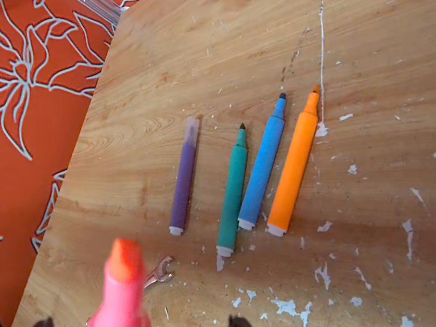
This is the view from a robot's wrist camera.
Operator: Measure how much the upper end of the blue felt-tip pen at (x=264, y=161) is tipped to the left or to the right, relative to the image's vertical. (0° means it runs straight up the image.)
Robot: 17° to the right
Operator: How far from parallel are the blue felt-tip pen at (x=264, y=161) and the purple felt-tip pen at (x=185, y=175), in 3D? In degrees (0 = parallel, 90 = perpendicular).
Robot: 17°
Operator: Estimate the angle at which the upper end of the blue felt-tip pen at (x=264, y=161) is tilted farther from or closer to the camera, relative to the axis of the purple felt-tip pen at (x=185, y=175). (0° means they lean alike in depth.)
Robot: 11° closer to the camera
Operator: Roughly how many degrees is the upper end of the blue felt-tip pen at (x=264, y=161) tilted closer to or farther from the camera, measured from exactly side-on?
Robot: 15° farther from the camera
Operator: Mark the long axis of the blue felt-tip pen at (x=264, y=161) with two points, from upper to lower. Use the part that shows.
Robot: (x=284, y=93) and (x=244, y=229)
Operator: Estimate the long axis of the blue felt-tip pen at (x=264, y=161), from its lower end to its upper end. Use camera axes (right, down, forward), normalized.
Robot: (0.32, -0.92, 0.20)
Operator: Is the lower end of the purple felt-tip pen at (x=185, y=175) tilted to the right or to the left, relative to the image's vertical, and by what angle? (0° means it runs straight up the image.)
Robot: 8° to the left
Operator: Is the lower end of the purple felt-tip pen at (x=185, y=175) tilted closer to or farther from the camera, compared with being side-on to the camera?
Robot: closer to the camera
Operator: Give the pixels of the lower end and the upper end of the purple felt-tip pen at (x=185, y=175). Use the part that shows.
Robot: (x=176, y=235) and (x=194, y=117)
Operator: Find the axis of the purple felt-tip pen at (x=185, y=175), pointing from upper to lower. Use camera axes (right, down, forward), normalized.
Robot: (-0.11, 0.91, -0.41)
